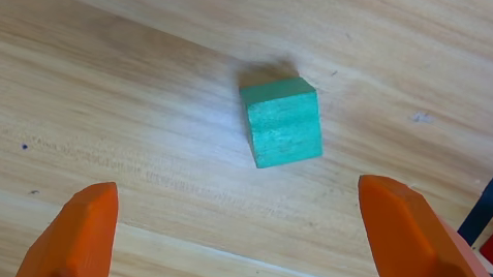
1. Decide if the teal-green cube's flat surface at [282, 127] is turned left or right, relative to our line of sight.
right
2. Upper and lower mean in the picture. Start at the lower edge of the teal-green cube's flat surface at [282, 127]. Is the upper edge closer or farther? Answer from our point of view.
closer
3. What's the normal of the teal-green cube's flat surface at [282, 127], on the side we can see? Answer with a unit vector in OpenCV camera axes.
x=0.13, y=0.33, z=-0.94
